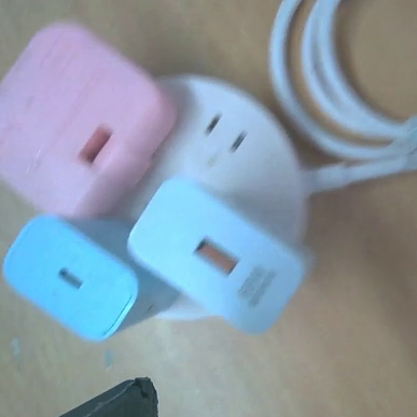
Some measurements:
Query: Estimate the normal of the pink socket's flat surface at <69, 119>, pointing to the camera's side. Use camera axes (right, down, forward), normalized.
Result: x=-0.30, y=-0.04, z=-0.95
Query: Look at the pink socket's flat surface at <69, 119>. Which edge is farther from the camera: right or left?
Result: The left edge
